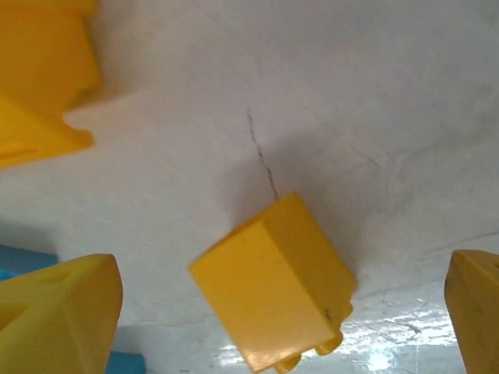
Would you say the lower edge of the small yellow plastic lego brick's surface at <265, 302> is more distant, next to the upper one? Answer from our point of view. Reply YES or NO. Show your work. Normal (right, down, forward): [-0.39, 0.28, -0.88]
Result: YES
